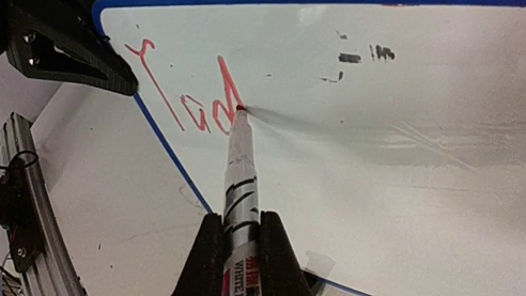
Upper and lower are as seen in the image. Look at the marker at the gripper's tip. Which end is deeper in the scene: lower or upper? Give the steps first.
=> Ends: lower (x=241, y=295); upper (x=240, y=106)
Axis, upper to lower (right, down, forward): (0.05, 0.64, -0.76)
Result: upper
